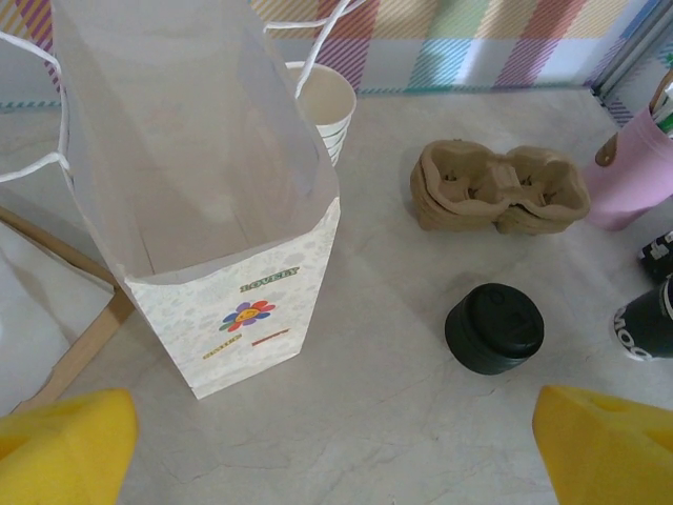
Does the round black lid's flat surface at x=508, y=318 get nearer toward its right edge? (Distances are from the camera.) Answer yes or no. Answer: No
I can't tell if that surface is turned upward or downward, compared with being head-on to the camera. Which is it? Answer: Upward
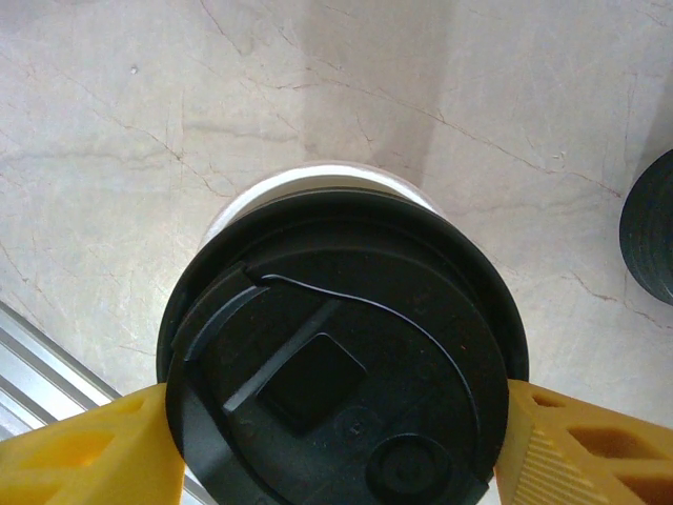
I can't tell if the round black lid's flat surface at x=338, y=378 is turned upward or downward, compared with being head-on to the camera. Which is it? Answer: Downward
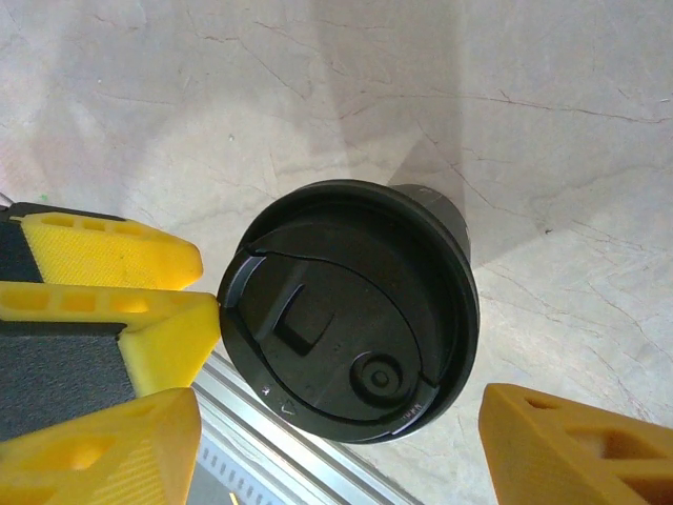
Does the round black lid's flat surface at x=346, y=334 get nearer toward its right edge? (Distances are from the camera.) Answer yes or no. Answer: Yes
